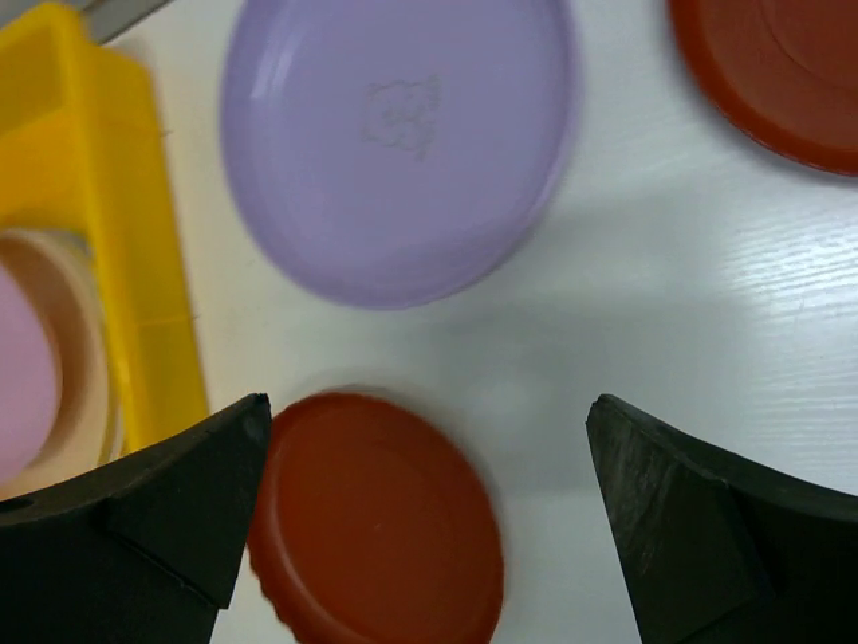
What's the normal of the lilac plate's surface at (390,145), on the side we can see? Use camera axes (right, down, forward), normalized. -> (-0.43, 0.09, -0.90)
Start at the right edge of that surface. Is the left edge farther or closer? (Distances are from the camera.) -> farther
